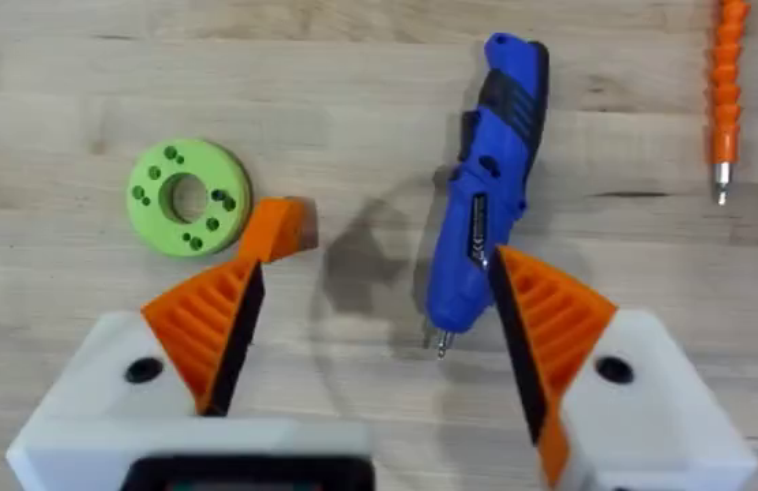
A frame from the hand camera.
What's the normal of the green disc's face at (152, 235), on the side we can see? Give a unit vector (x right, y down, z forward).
(-0.05, 0.06, -1.00)
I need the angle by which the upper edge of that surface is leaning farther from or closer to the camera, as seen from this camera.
closer by 3°
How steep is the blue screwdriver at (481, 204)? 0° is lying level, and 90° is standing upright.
3°
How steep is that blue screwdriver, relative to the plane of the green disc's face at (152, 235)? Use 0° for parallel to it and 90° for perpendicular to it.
3°
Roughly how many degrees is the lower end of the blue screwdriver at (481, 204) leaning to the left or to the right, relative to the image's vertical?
left by 16°
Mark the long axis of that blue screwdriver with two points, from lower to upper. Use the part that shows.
(436, 357) and (530, 38)
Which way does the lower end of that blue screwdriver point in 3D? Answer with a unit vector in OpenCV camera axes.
(-0.28, 0.96, 0.02)
